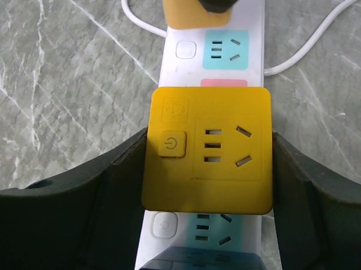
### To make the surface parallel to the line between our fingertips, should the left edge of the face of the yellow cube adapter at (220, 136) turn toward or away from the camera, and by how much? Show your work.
Normal (right, down, forward): (-0.21, -0.19, -0.96)
Line between the fingertips: (0.99, 0.02, -0.16)
Result: Turn it toward the camera by 3 deg

